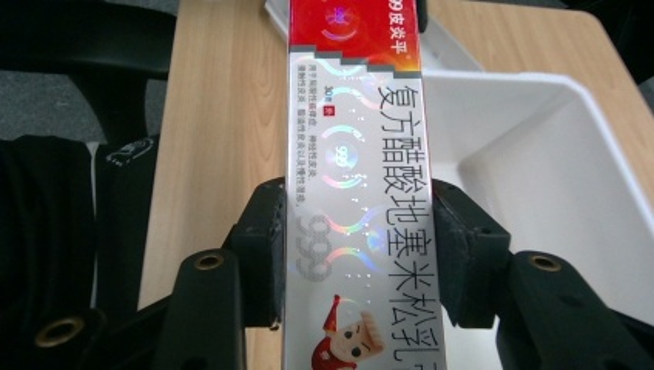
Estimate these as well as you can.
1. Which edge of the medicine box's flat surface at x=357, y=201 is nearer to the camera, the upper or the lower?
The lower edge
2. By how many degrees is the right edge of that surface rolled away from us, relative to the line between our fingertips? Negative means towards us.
0
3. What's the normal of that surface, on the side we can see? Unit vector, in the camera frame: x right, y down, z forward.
x=0.00, y=-0.23, z=-0.97
